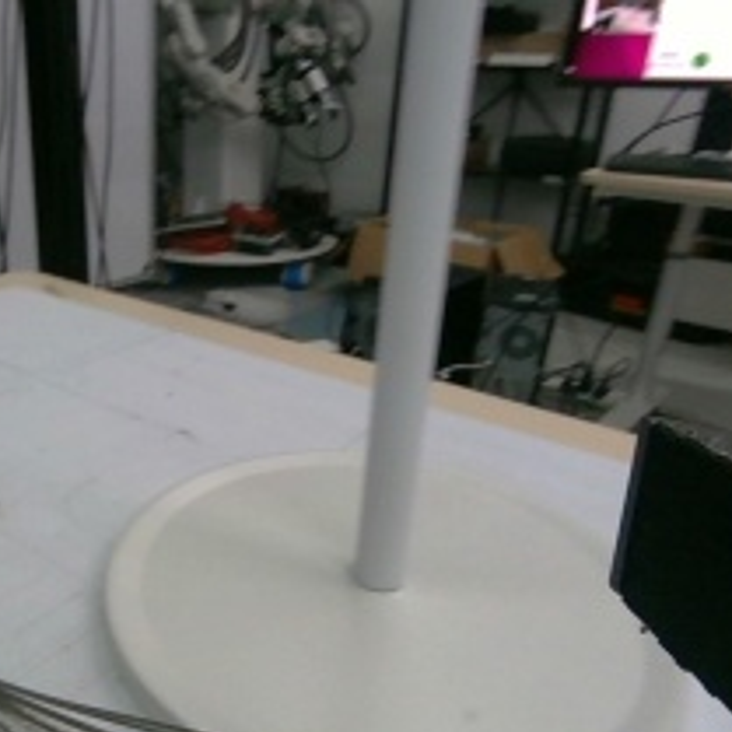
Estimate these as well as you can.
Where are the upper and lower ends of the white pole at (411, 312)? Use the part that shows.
(444, 0) and (380, 591)

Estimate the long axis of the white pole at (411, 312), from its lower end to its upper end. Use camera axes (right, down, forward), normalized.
(0.07, -0.94, -0.33)

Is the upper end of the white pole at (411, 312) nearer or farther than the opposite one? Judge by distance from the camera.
nearer

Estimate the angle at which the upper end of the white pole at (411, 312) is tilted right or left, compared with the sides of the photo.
right by 6 deg

